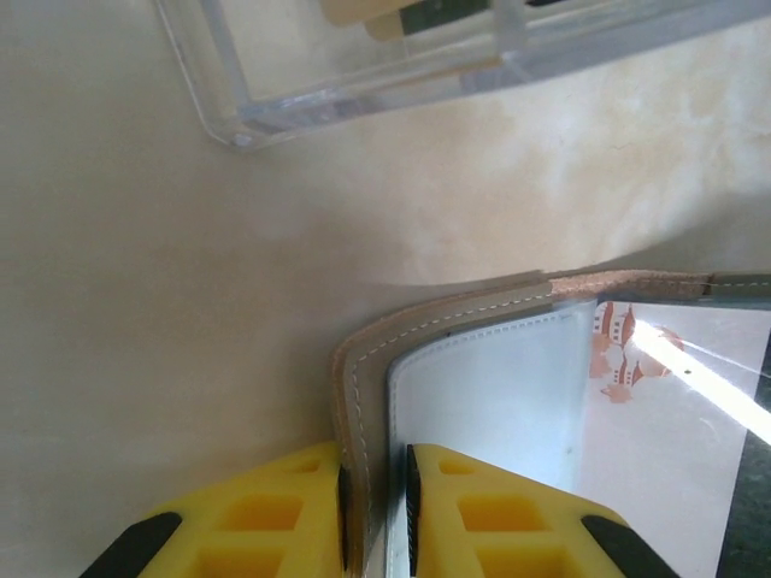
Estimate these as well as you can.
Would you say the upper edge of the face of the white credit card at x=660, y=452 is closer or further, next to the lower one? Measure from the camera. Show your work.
Normal (right, down, forward): x=-0.21, y=0.23, z=-0.95
Result: closer

